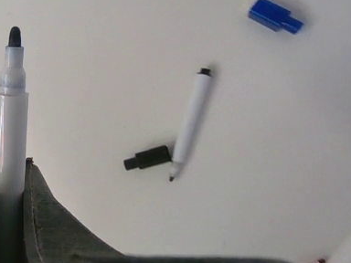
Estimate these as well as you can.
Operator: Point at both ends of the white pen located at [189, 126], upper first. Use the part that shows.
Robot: [207, 68] and [172, 181]
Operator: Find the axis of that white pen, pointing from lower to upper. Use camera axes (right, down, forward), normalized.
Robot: x=0.28, y=-0.96, z=0.07
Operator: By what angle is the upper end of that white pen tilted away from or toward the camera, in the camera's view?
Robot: 6° away
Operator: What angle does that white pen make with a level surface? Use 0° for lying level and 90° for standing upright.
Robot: 1°
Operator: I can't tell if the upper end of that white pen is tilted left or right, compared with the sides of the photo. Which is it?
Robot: right
